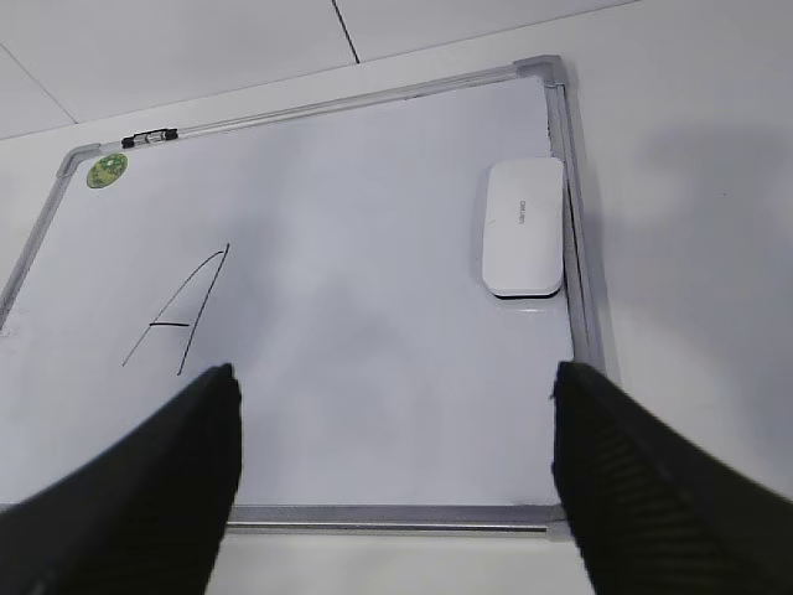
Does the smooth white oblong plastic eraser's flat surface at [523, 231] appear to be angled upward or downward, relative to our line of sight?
Upward

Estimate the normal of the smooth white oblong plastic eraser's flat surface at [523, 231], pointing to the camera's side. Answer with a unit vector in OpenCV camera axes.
x=-0.26, y=-0.47, z=-0.84

